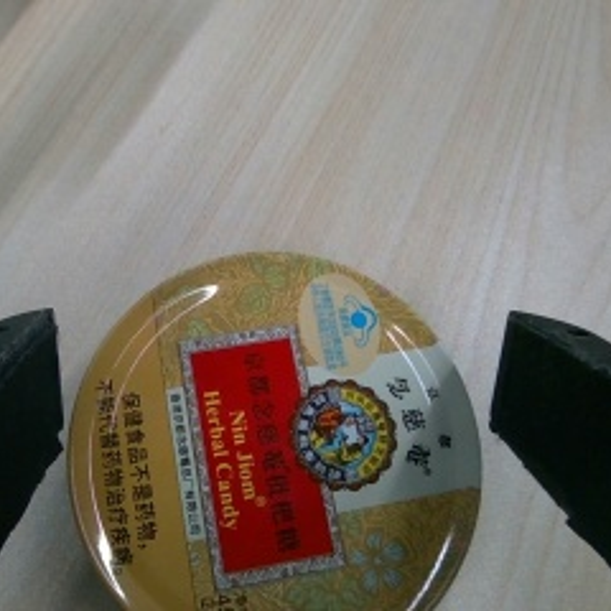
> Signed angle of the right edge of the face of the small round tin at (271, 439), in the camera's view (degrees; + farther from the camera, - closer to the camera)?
7
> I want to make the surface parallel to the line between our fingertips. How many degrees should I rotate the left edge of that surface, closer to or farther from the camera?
turn it farther from the camera by 3 deg
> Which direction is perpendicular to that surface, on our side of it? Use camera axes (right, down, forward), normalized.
x=0.17, y=-0.30, z=-0.94
